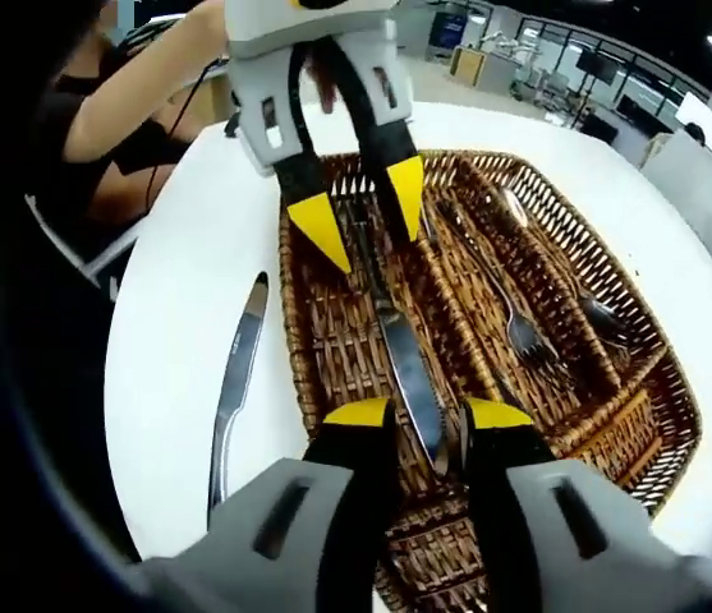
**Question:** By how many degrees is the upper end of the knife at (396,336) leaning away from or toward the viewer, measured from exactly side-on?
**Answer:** 31° away

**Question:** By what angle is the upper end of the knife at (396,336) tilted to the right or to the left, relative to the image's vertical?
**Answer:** 20° left

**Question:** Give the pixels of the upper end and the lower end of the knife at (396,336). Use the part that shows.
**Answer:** (350,198) and (450,470)

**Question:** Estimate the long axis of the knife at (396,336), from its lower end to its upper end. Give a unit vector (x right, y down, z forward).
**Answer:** (-0.23, -0.82, 0.52)

